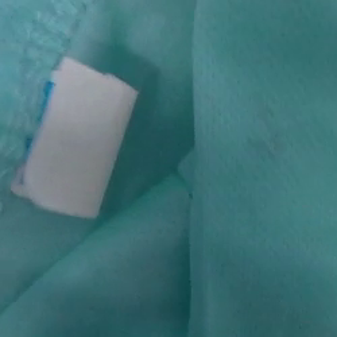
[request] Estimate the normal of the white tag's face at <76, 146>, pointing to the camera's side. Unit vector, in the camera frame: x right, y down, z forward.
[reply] (0.08, 0.28, -0.96)
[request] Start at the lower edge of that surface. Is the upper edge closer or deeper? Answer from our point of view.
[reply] Closer.
